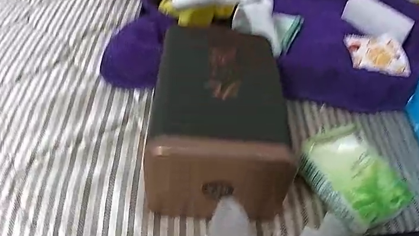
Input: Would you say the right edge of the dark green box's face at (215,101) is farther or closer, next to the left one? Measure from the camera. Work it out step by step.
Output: Normal (right, down, forward): (0.08, -0.70, -0.71)
Result: farther
